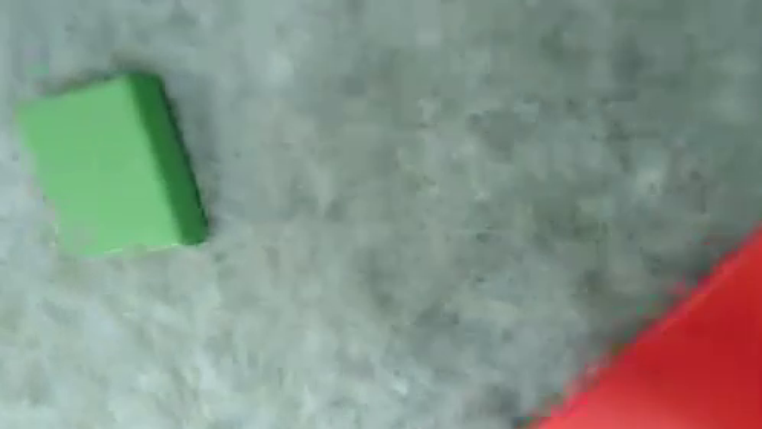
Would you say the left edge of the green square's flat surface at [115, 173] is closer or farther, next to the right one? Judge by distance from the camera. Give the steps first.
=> Normal (right, down, forward): x=-0.46, y=0.19, z=-0.87
Result: farther
